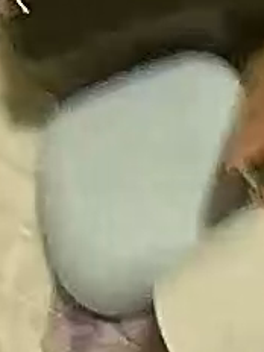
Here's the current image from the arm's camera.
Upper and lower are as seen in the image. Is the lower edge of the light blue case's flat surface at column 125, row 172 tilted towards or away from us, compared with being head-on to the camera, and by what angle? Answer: Towards us by 33°
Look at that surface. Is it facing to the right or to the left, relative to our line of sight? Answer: To the left
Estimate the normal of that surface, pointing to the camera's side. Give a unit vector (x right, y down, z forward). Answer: [-0.40, -0.49, -0.77]
